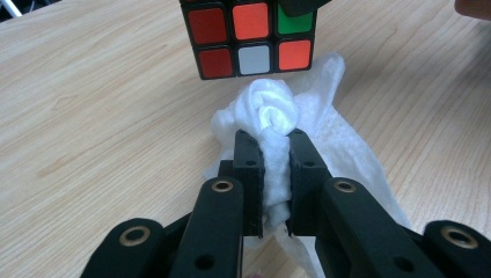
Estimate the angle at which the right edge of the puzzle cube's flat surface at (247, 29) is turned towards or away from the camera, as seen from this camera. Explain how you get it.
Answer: Normal (right, down, forward): [0.02, 0.74, -0.67]
Result: 2° away from the camera
